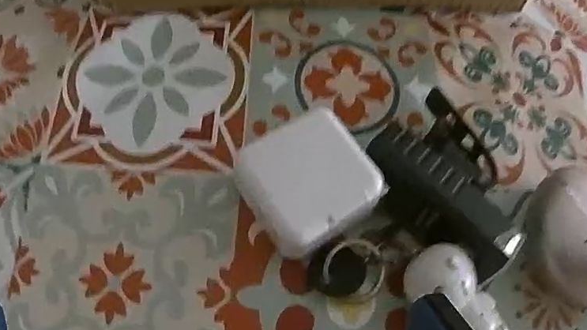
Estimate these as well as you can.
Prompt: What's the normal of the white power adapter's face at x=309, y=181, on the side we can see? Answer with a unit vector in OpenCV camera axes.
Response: x=0.04, y=-0.41, z=-0.91

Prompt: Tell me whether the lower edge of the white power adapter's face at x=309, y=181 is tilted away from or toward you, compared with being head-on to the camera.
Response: Toward

